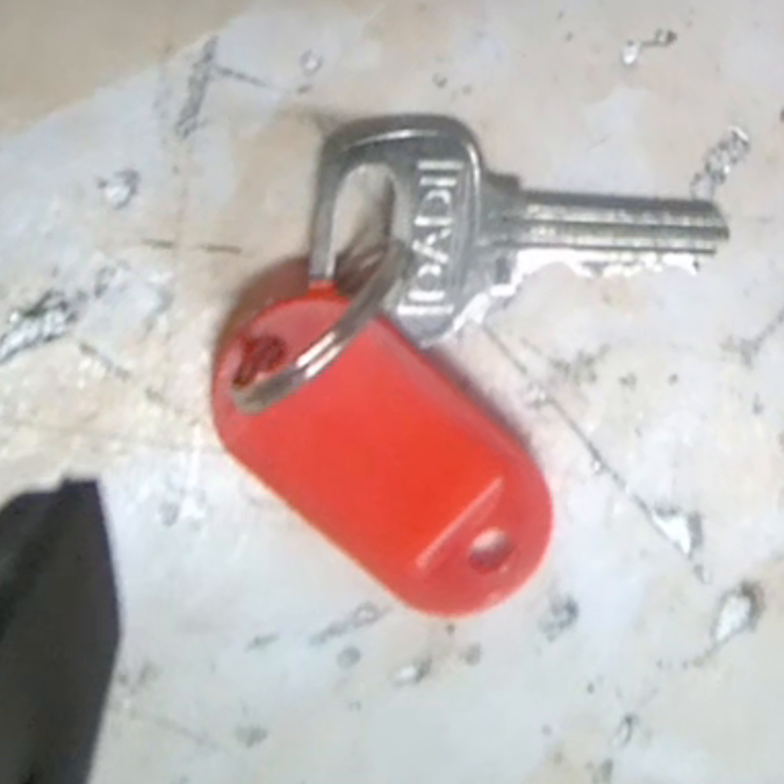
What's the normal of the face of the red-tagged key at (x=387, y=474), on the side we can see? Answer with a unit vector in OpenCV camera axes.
x=0.16, y=0.48, z=-0.86
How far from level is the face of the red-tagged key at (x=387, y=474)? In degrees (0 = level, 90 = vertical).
2 deg
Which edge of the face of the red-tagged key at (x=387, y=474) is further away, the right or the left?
right
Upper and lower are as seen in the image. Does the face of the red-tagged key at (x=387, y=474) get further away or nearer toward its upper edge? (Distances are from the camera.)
nearer
